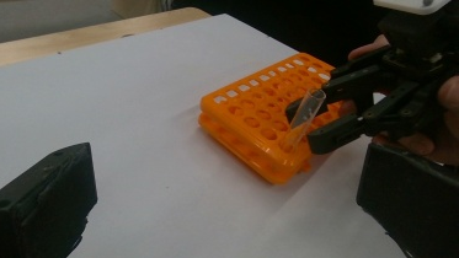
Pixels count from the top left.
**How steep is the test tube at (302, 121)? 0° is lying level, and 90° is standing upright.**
83 degrees.

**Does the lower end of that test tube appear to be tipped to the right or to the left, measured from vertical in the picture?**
Left.

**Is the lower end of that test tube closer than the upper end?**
No.

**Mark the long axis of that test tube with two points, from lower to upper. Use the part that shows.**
(286, 151) and (318, 89)

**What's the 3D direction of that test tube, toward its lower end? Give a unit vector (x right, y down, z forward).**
(-0.15, 0.68, 0.72)

